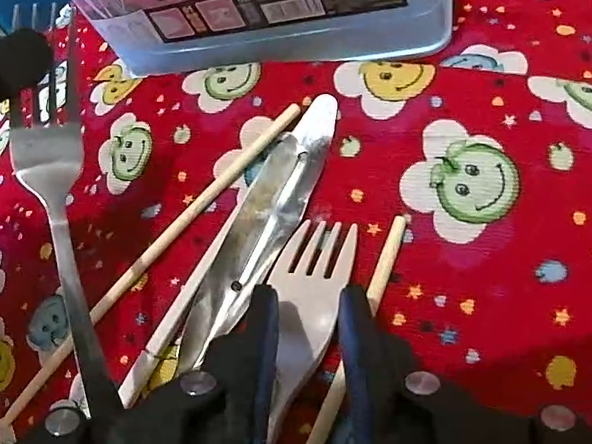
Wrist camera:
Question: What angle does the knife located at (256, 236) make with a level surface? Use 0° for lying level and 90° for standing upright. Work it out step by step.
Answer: Ends: upper (333, 97); lower (179, 375)
Axis, lower to upper (right, down, forward): [0.45, -0.85, 0.27]
Up: [-0.35, -0.43, -0.83]
Result: 1 degree.

